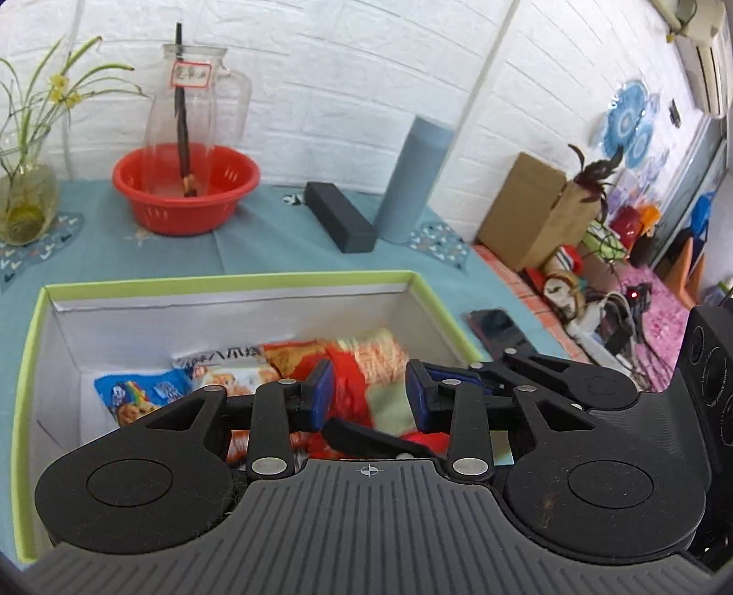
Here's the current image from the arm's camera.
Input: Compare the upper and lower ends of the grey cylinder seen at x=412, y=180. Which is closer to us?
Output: The upper end
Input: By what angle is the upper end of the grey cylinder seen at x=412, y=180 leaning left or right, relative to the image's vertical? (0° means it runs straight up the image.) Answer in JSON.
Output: {"direction": "right", "degrees": 20}
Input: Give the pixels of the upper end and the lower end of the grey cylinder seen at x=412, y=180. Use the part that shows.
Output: x=434, y=120 and x=389, y=241
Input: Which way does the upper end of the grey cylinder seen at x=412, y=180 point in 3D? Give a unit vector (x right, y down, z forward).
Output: [0.27, -0.75, -0.60]
